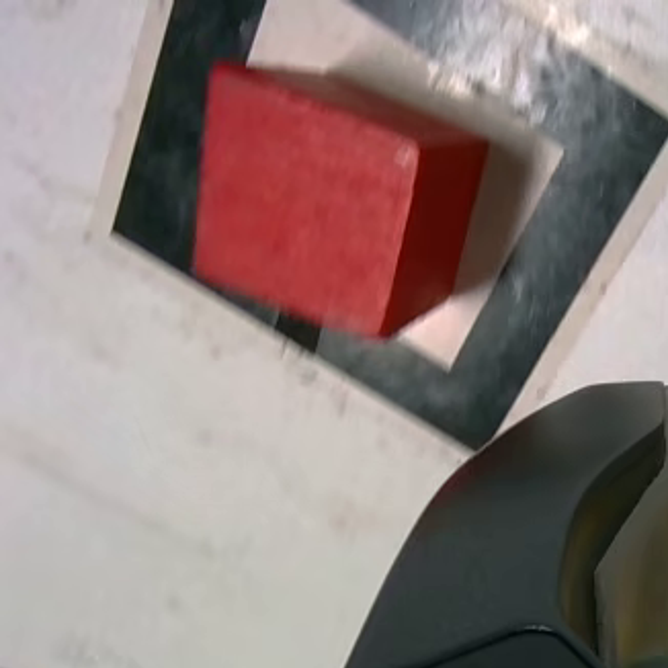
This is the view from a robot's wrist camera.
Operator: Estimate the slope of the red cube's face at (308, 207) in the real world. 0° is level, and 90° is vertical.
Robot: 2°.
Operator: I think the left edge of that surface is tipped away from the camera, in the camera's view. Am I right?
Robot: Yes.
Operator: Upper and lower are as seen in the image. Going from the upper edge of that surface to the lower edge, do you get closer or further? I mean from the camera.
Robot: Further.
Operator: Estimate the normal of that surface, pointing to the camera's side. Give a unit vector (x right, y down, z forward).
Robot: [-0.49, 0.27, -0.83]
